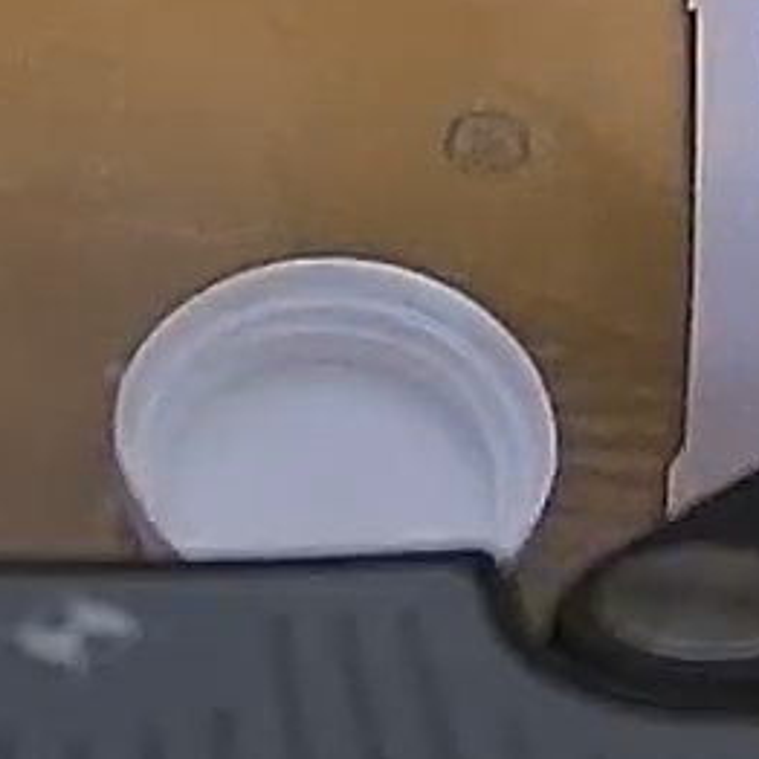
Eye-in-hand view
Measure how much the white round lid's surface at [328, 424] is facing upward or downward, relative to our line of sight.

21° up

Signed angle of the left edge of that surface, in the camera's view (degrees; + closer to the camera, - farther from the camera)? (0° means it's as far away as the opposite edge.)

0

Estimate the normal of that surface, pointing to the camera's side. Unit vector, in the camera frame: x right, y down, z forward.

(0.01, -0.38, -0.93)

